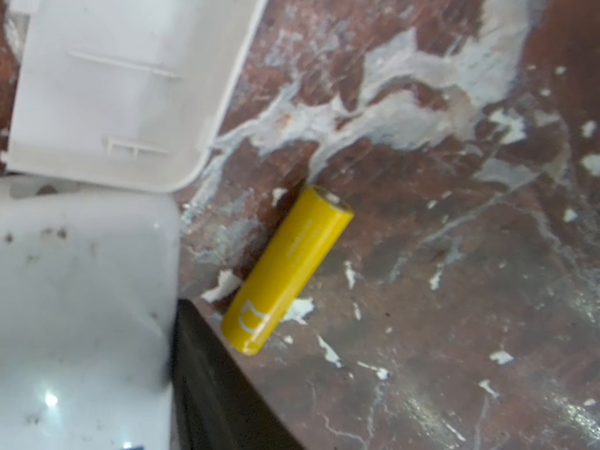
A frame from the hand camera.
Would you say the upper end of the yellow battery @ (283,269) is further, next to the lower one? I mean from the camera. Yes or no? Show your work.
Ends: upper (332,194); lower (233,345)
Axis, lower to upper (right, down, forward): x=0.52, y=-0.80, z=-0.29
Result: no

